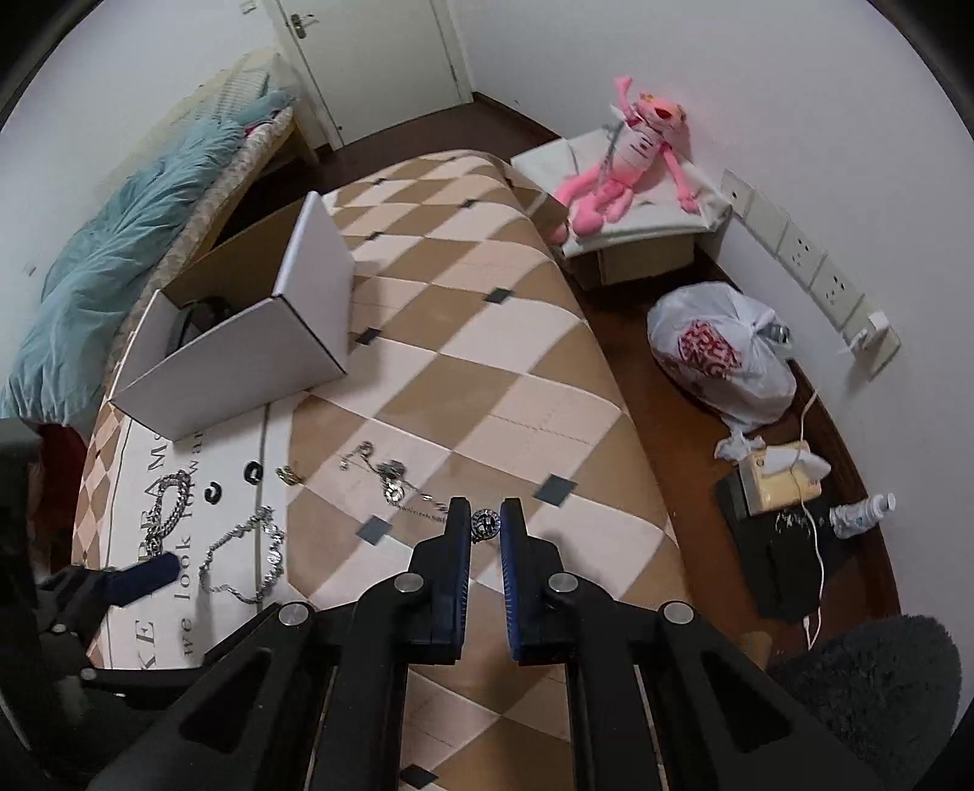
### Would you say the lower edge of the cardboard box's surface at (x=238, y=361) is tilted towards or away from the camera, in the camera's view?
away from the camera

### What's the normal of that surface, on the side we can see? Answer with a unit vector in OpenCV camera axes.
(0.20, 0.82, -0.53)

